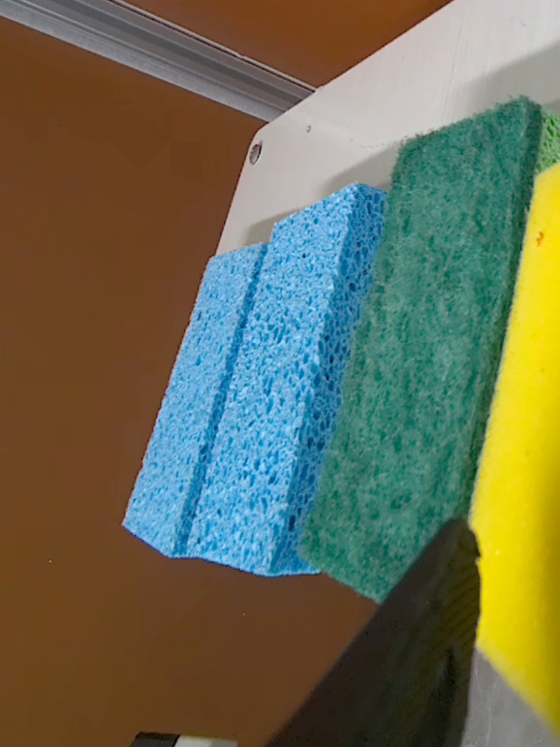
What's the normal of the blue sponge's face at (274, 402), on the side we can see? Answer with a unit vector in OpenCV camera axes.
x=-0.92, y=-0.20, z=-0.34
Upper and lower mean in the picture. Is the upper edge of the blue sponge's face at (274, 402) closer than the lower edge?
No
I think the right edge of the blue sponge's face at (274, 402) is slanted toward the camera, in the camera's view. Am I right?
Yes
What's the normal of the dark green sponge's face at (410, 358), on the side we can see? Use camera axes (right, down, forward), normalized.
x=-0.92, y=-0.20, z=-0.35
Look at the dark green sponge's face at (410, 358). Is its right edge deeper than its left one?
No
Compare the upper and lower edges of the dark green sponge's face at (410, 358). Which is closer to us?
Lower
